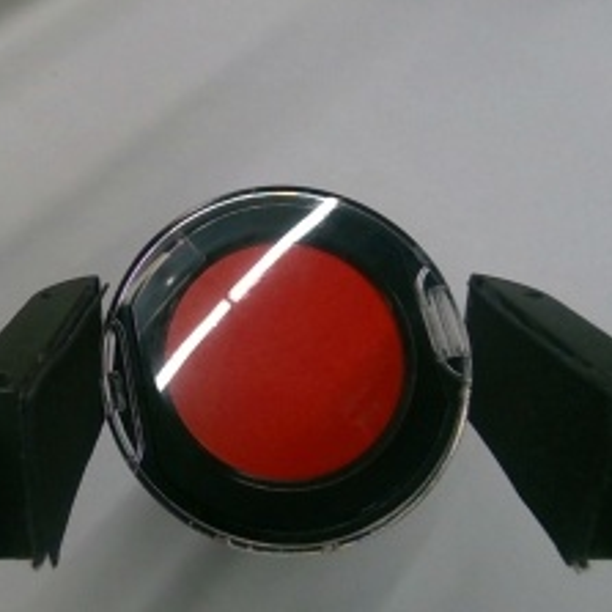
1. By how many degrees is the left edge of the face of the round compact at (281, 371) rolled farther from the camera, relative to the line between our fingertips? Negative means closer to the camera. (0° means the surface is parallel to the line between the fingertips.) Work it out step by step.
Normal (right, down, forward): x=0.16, y=-0.25, z=-0.95
Line between the fingertips: x=0.99, y=0.00, z=0.14
Result: -1
